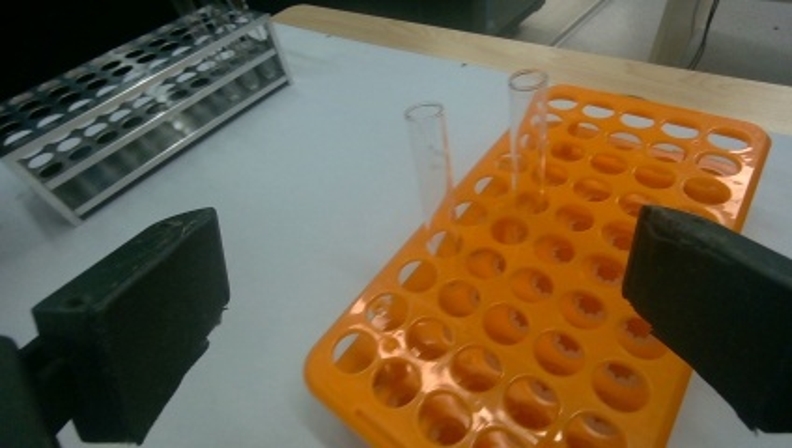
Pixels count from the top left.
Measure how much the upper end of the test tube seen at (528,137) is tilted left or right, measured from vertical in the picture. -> 0°.
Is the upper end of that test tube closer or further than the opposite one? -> Closer.
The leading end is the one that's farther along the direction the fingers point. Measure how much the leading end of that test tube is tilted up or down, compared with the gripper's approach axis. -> Down by 55°.
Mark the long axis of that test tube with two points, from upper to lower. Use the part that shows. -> (528,69) and (527,201)
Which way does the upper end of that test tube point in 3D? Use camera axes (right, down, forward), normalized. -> (-0.24, -0.59, -0.77)
